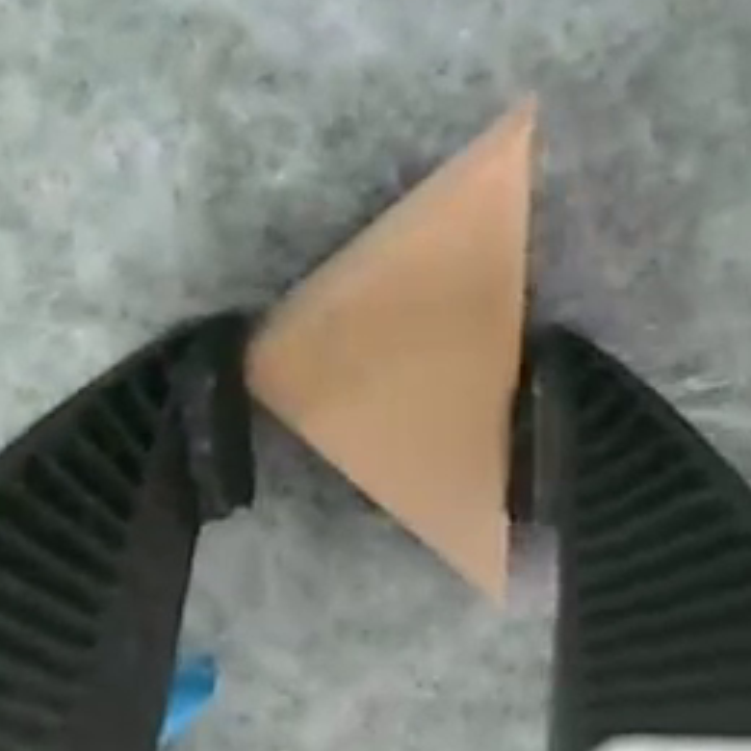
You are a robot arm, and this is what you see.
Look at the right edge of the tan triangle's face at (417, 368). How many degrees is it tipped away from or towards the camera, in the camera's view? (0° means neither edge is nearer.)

4 degrees away from the camera.

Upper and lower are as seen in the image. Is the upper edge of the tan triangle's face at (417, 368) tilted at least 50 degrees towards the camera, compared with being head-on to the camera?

No.

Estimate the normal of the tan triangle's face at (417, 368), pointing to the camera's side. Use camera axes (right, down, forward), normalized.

(0.03, 0.46, -0.89)

